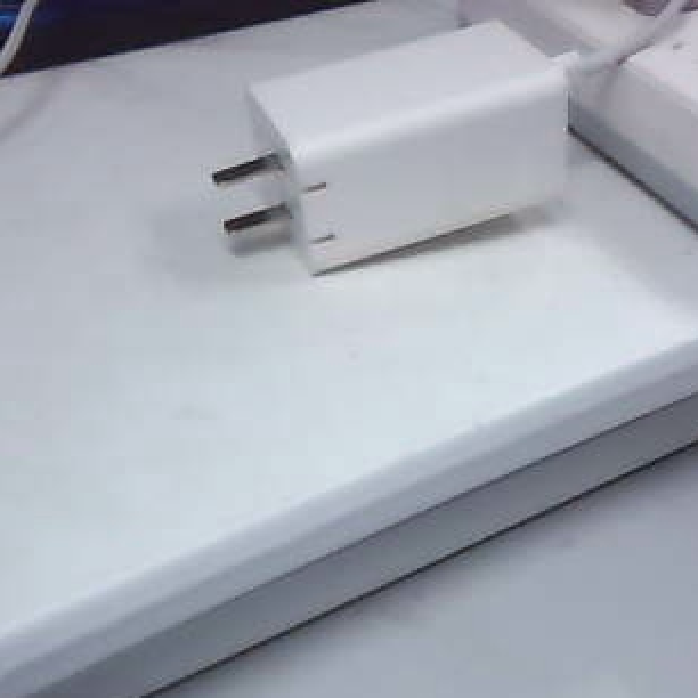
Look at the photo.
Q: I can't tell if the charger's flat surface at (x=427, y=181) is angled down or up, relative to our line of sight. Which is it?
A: Down
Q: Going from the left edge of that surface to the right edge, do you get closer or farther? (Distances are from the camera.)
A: Farther
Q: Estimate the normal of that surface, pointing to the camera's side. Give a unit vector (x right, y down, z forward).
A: [0.36, 0.47, -0.81]
